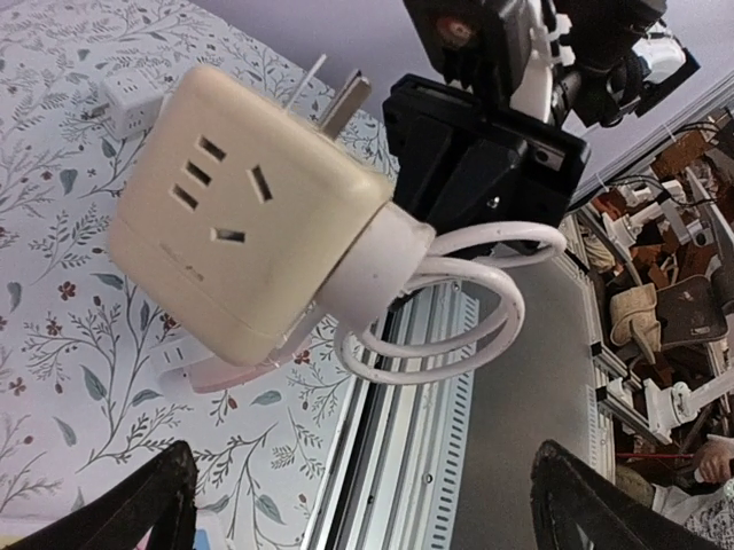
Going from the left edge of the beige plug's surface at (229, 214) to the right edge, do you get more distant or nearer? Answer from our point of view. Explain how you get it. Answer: Normal (right, down, forward): (-0.12, 0.24, -0.96)
Result: nearer
